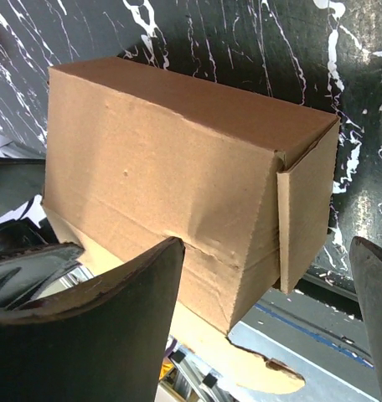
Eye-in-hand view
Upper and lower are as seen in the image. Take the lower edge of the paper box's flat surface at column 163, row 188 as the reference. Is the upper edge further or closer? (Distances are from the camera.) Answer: Closer.
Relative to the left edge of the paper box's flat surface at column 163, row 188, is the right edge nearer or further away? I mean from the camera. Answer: Nearer.
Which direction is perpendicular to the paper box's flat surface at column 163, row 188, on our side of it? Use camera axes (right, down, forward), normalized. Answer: (-0.72, 0.16, -0.68)
